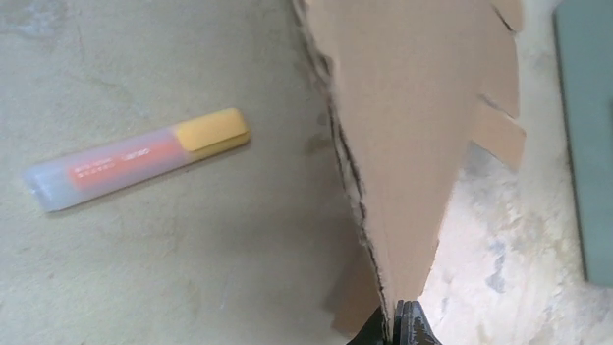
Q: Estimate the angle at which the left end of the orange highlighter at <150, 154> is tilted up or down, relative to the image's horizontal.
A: down by 20°
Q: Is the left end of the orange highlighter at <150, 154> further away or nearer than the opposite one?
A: nearer
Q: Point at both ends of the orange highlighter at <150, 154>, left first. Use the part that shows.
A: <34, 195> and <244, 120>
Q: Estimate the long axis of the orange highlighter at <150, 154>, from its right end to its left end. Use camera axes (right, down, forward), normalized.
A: [-0.80, 0.40, -0.45]
